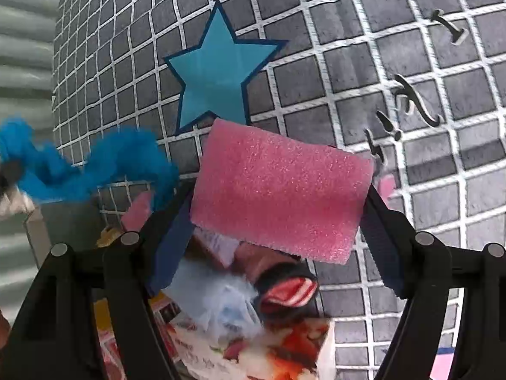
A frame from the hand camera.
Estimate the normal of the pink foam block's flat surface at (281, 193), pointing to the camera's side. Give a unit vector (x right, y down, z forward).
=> [-0.14, 0.06, -0.99]
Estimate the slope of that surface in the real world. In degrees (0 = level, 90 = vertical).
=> 22 degrees.
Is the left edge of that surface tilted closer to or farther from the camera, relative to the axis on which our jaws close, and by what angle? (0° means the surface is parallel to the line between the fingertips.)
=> Farther by 3 degrees.
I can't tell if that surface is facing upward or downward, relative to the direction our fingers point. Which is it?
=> Up.
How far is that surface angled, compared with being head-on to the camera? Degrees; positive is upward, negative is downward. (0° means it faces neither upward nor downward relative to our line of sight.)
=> -5
